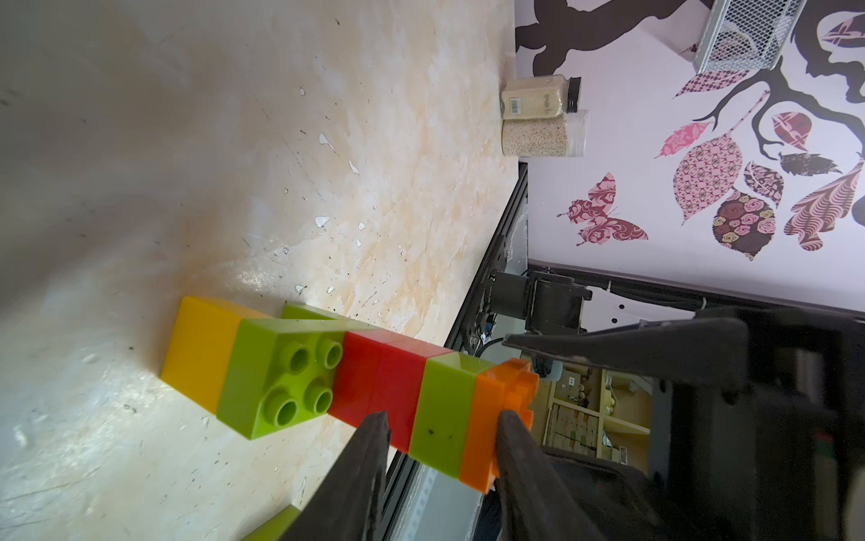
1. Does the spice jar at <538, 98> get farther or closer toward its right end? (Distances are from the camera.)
Closer.
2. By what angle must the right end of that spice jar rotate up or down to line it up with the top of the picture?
Turn it down by 4°.
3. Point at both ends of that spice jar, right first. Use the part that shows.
<579, 95> and <501, 101>
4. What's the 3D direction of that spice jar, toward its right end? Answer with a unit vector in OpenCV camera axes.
[0.89, 0.15, -0.43]
